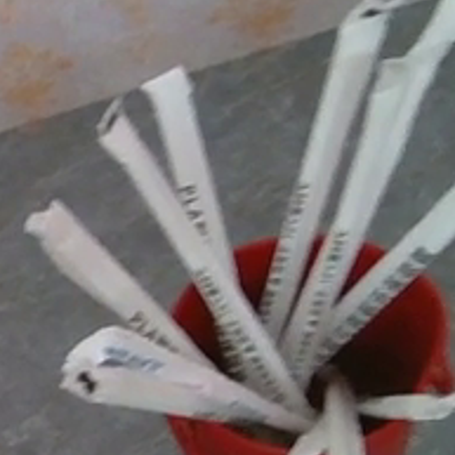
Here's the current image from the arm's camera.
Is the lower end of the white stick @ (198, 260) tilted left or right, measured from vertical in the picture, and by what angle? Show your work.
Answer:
Ends: lower (296, 416); upper (104, 110)
Result: 32 deg right
